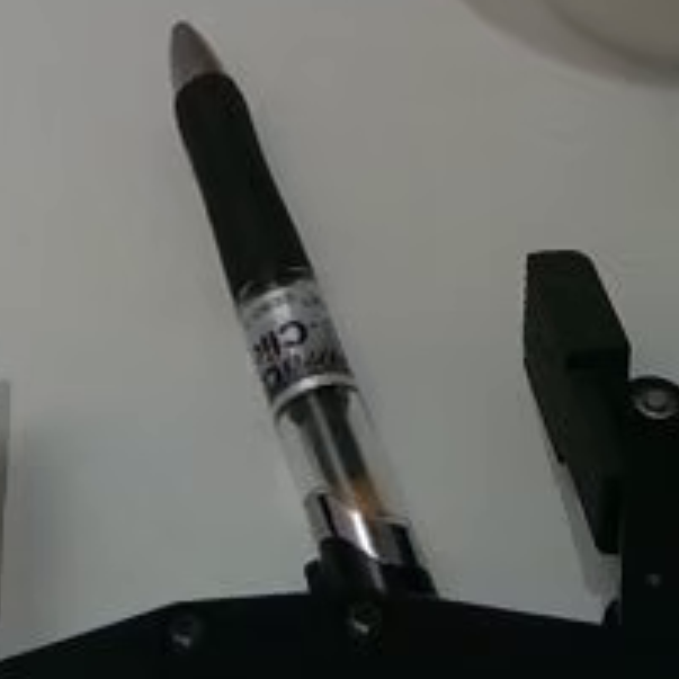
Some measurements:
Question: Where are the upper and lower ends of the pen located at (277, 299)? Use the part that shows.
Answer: (173, 26) and (393, 606)

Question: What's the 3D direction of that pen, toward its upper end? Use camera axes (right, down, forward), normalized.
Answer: (-0.34, -0.83, 0.43)

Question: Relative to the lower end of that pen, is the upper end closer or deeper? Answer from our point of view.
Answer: deeper

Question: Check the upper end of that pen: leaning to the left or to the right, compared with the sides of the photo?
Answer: to the left

